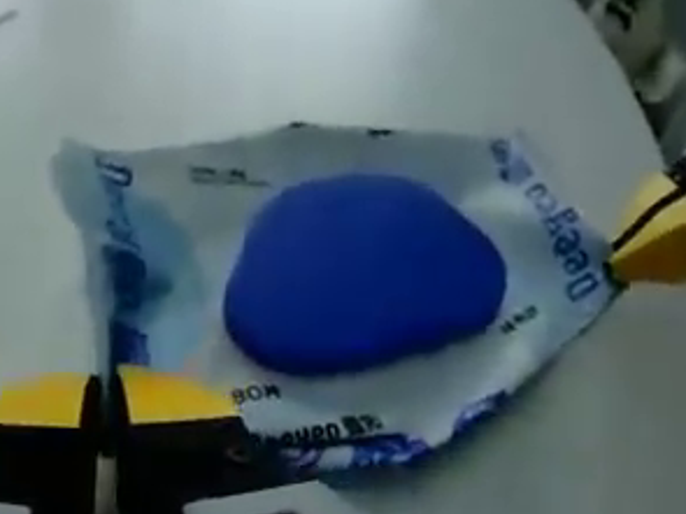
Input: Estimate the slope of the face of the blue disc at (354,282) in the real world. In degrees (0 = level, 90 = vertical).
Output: 7°
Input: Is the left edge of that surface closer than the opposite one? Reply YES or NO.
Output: YES
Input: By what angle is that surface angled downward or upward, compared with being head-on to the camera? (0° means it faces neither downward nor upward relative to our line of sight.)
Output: 31° up
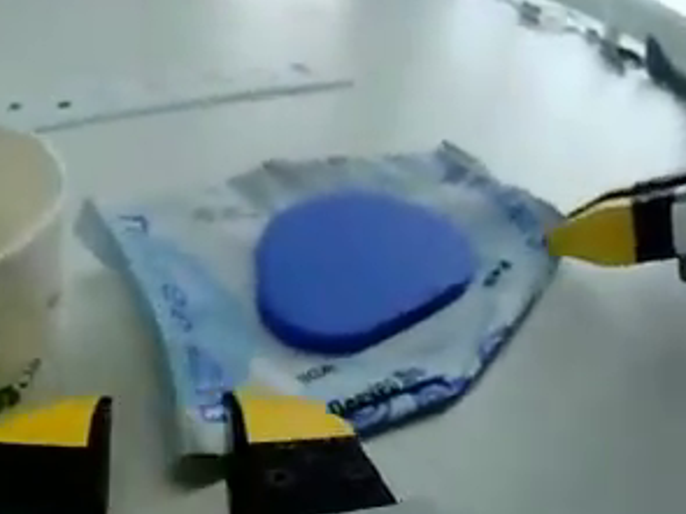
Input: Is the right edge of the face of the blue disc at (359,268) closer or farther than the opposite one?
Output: Farther
